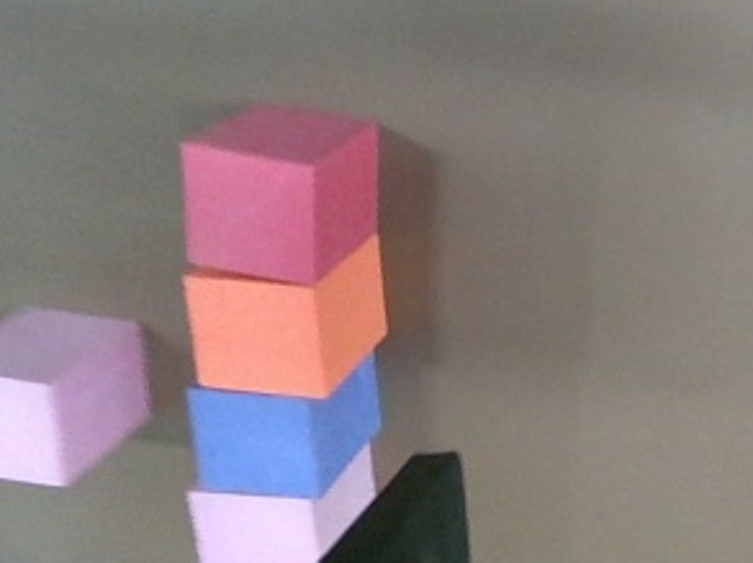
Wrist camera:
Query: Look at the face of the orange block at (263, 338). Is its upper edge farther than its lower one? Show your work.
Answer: Normal (right, down, forward): [-0.43, 0.42, -0.80]
Result: no
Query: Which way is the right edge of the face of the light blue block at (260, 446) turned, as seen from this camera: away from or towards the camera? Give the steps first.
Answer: Normal (right, down, forward): [-0.44, 0.42, -0.79]
Result: towards the camera
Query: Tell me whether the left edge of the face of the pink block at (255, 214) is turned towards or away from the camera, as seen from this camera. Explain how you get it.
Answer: Normal (right, down, forward): [-0.41, 0.41, -0.82]
Result: away from the camera
